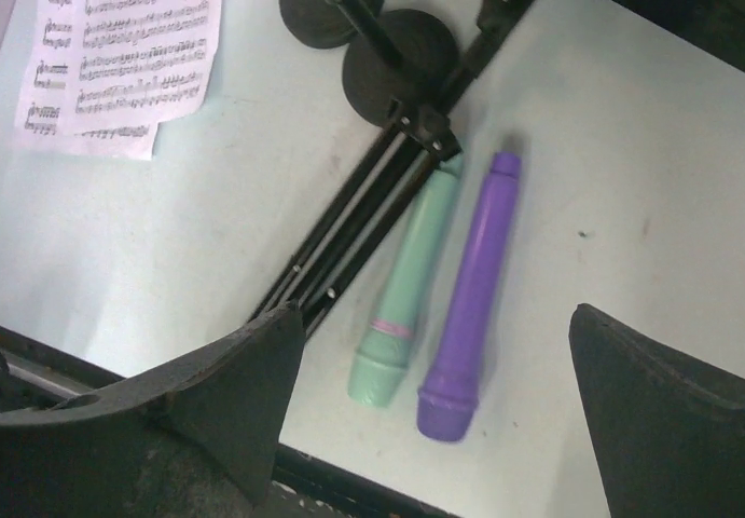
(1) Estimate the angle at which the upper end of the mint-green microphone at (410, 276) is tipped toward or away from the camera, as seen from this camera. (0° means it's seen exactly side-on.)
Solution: 3 degrees away
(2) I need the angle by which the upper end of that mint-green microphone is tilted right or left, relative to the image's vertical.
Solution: 19 degrees right
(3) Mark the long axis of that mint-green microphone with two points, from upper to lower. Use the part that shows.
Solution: (453, 152) and (367, 404)
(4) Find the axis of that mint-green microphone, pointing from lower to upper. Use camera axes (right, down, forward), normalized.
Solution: (0.33, -0.94, 0.06)
